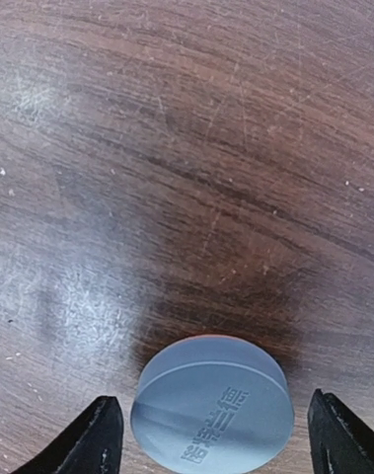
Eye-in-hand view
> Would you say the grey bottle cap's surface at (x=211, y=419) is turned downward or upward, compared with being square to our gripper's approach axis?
Up.
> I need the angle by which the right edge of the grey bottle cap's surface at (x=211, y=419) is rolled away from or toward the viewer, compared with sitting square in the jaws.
0 degrees.
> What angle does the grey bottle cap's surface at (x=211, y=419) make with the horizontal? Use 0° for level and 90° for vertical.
5 degrees.
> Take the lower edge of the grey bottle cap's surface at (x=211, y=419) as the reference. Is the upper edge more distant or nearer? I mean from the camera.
Nearer.
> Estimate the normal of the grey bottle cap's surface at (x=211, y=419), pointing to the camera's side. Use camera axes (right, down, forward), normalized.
x=-0.08, y=0.10, z=-0.99
